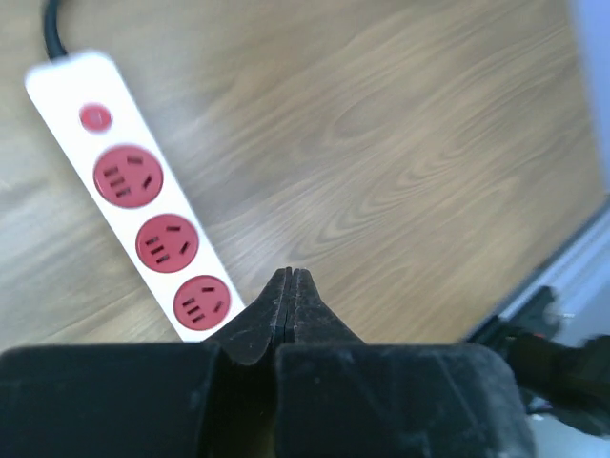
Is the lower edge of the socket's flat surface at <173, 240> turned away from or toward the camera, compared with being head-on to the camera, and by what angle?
Away by 8°
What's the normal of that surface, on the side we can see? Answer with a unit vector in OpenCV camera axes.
x=0.44, y=0.11, z=-0.89
